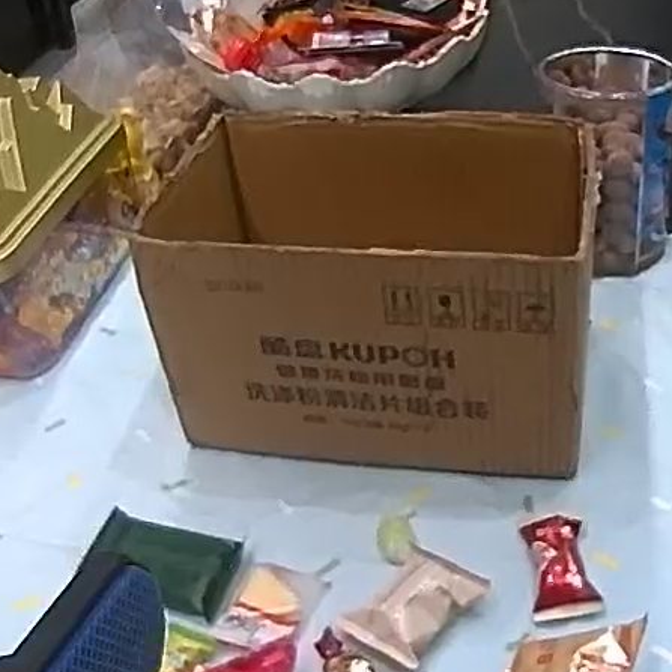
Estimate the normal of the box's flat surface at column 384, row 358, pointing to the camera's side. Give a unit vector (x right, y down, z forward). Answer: [-0.26, 0.64, -0.72]
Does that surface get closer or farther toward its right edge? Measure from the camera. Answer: closer
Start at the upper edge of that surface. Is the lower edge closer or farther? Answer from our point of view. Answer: farther
